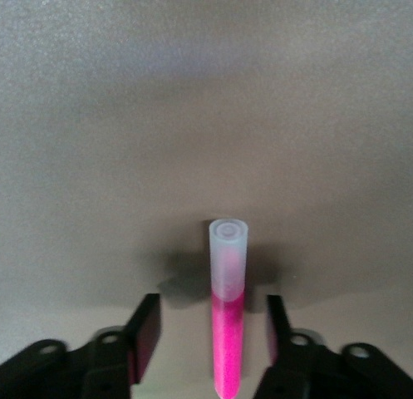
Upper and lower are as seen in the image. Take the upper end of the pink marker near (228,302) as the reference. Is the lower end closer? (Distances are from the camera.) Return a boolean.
False
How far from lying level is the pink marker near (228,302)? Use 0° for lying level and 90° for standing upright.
3°.
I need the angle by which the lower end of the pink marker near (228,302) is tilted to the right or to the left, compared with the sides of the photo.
1° to the left.
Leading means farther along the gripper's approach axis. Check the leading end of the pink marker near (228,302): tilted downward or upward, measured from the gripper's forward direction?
Downward.
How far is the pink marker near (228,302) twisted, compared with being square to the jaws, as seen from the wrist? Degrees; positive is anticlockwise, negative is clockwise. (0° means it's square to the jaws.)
-2
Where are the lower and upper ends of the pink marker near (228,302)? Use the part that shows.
(226,398) and (229,219)
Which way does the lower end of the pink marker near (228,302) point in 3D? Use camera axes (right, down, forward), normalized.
[0.03, 0.86, 0.52]
